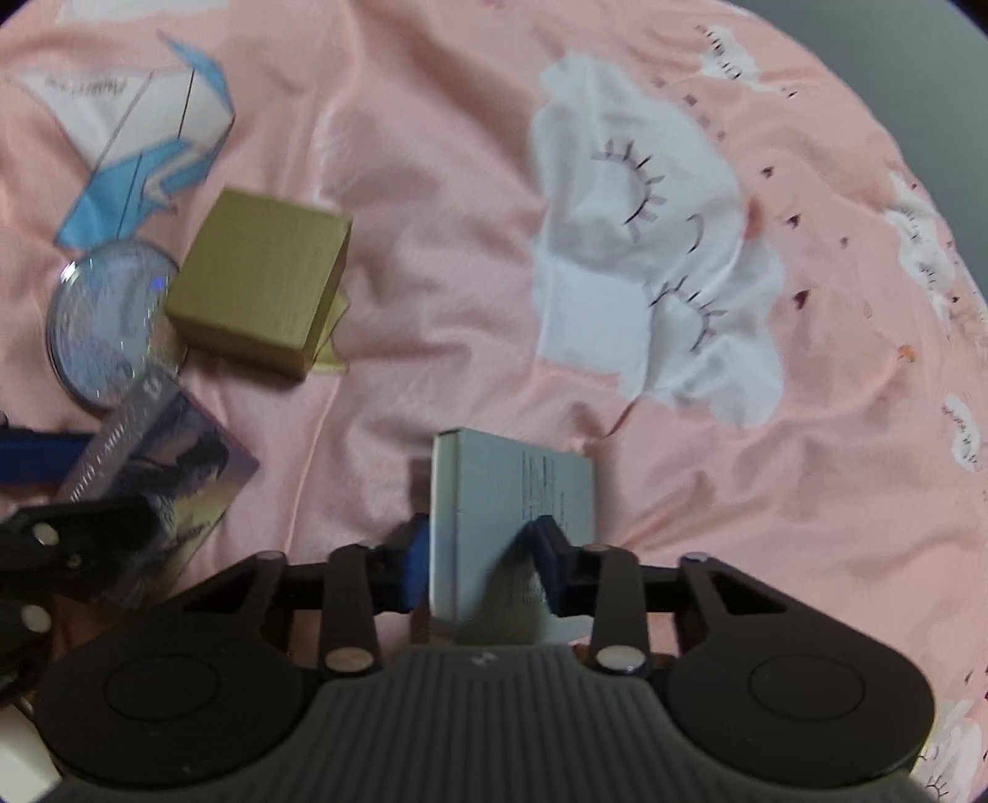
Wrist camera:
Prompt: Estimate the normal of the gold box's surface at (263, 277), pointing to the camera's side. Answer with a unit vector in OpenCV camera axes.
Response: x=0.33, y=-0.19, z=-0.92

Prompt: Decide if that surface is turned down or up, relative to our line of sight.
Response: Up.

